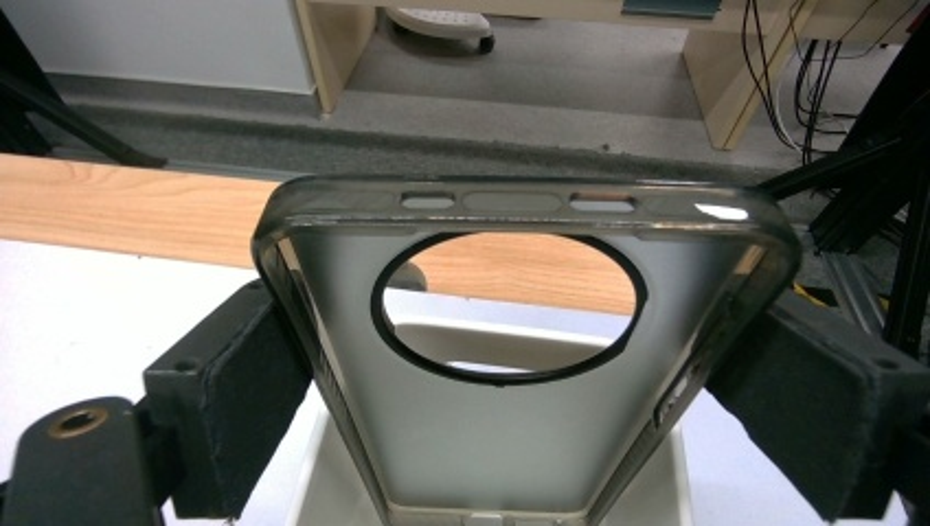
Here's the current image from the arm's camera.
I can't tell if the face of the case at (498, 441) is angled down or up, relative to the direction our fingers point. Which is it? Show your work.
Normal (right, down, forward): x=-0.04, y=0.70, z=-0.72
Fingers: x=-0.01, y=-0.31, z=0.95
Result: down

